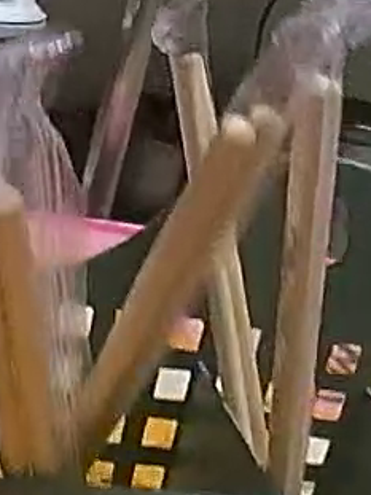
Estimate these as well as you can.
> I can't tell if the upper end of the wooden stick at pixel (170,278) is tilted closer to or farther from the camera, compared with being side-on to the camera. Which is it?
Closer to the camera.
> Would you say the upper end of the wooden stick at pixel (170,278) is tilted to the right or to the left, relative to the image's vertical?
To the right.
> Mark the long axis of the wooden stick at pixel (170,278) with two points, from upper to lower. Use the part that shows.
(268,109) and (75,451)
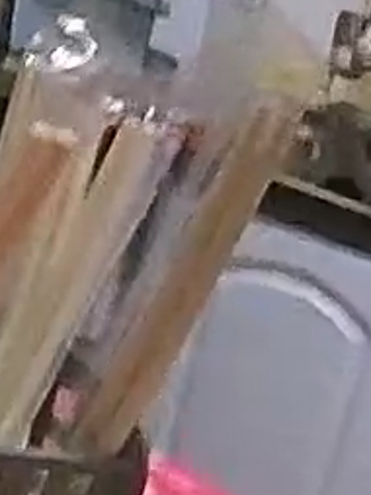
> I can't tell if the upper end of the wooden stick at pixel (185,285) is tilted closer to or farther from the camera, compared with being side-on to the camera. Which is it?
Closer to the camera.
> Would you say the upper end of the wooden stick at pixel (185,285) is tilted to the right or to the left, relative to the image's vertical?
To the right.
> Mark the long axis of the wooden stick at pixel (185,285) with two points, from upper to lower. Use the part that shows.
(276,113) and (86,454)
